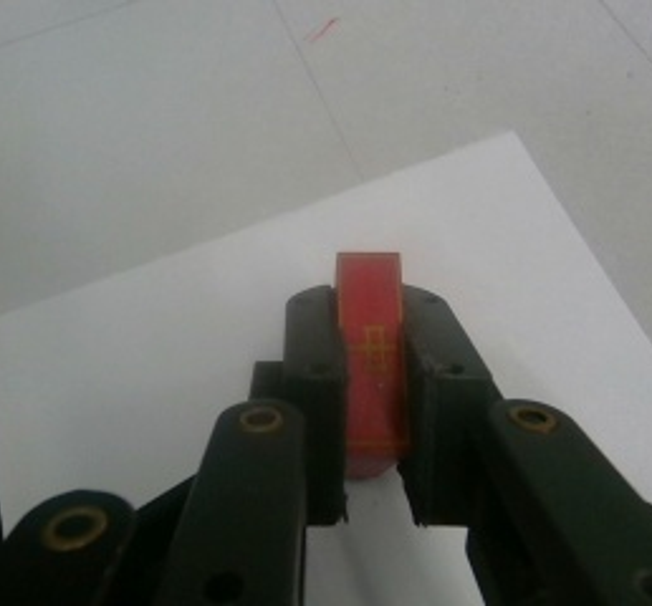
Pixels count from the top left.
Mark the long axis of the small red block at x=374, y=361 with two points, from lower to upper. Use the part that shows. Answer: x=382, y=475 and x=366, y=252
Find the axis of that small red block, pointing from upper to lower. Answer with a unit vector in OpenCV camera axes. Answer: (0.04, 0.93, -0.36)
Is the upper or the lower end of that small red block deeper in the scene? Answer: upper
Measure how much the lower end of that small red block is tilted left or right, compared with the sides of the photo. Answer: 4° right
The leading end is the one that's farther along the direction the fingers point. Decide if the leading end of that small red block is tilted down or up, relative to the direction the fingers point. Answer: up
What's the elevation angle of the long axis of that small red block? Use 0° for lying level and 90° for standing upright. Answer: 3°
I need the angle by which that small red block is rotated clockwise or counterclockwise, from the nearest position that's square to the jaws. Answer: 2° counterclockwise
